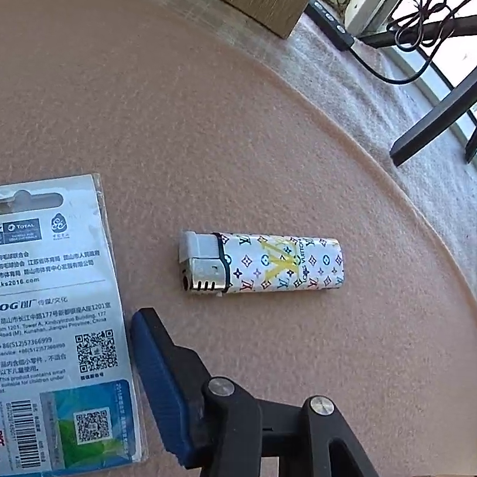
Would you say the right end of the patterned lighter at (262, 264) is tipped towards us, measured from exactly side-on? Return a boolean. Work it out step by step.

Ends: right (344, 263); left (178, 264)
Axis, left to right (right, down, forward): [0.87, 0.03, 0.49]
Result: False

